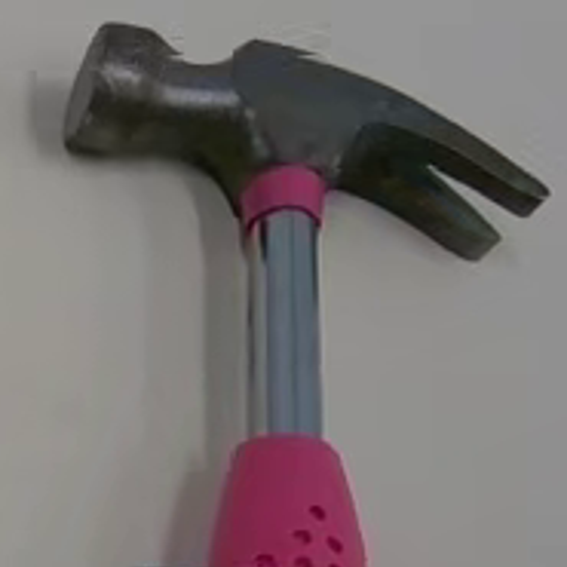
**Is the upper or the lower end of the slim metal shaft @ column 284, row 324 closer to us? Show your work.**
Ends: upper column 282, row 211; lower column 285, row 434
Axis, lower to upper (right, down, forward): x=-0.04, y=-0.74, z=0.67
Result: The lower end

